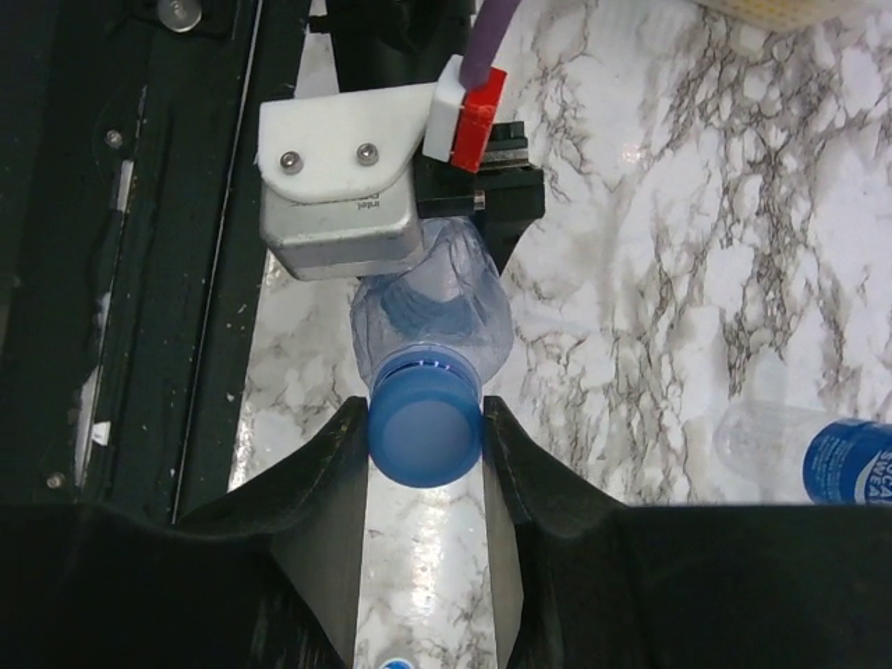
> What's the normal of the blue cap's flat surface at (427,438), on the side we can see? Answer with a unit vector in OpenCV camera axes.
(0.14, 0.30, -0.94)
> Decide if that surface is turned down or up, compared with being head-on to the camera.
down
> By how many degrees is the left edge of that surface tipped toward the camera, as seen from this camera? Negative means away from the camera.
7
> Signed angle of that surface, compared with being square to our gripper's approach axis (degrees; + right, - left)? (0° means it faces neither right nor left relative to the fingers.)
10
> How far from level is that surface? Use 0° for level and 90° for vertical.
18 degrees
